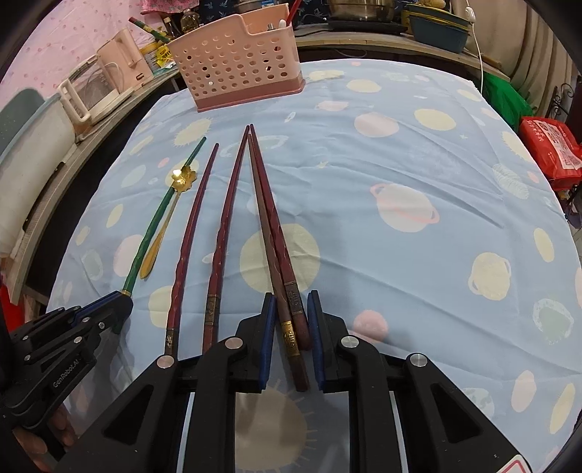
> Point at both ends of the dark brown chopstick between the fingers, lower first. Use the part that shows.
(307, 349) and (251, 124)
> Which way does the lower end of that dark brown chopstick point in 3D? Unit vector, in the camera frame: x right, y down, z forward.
x=0.23, y=0.80, z=-0.56
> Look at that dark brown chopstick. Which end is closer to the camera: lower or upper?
Lower.
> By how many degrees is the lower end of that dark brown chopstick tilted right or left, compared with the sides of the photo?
Right by 14°.
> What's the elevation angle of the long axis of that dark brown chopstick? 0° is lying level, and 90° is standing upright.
0°.
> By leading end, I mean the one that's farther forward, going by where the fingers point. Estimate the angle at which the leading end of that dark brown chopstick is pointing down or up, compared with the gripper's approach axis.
Up by 42°.
